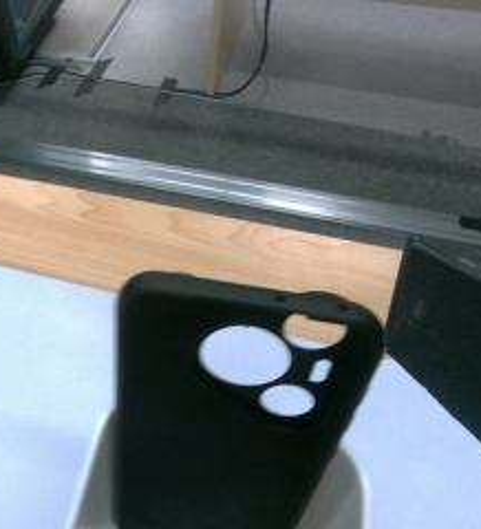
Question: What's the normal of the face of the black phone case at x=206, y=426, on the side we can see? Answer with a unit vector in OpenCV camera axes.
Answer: [0.07, 0.54, -0.84]

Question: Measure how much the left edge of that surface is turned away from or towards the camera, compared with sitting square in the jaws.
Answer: Away by 8°

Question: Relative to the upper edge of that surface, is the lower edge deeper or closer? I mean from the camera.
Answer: Deeper

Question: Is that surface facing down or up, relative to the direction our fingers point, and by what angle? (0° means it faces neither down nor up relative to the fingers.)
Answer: Down by 15°

